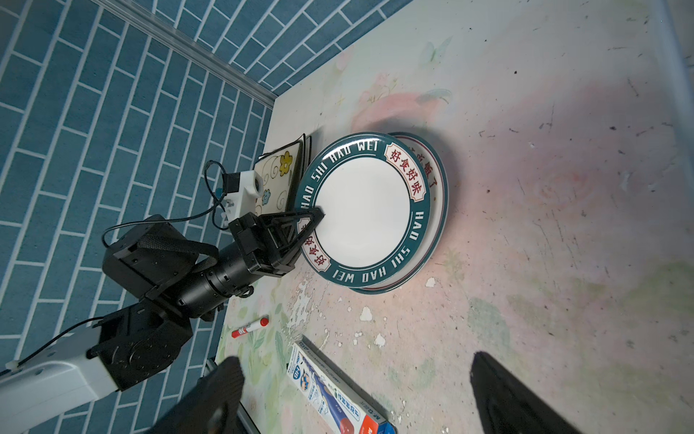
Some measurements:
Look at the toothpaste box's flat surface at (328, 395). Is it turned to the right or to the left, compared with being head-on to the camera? To the left
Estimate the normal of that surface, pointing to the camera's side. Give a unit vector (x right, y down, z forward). [-0.71, -0.24, -0.66]
